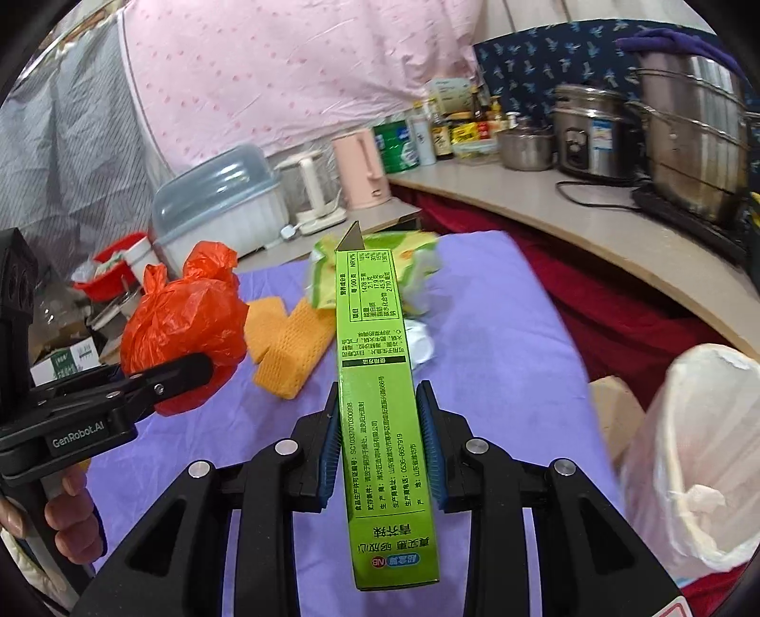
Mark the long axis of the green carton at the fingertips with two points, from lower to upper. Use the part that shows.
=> [397, 588] and [363, 223]
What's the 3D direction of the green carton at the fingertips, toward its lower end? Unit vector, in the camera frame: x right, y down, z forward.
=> (0.09, 0.81, -0.59)
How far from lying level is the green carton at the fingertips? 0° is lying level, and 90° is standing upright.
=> 17 degrees
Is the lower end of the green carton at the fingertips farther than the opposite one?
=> no
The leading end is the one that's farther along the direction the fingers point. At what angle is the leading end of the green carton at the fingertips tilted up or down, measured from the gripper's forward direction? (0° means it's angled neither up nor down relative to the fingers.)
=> 41 degrees up
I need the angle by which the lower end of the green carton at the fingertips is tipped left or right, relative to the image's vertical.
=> 5 degrees right
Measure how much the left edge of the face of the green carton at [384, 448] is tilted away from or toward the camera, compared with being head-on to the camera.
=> 2 degrees toward
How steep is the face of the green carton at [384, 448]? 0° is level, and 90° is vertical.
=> 21 degrees
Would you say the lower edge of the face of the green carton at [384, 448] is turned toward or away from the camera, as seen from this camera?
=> toward
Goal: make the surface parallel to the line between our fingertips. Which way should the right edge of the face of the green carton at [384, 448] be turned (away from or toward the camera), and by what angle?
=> turn it 2 degrees toward the camera
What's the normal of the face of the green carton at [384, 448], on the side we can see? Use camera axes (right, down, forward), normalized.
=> (0.03, -0.60, -0.80)
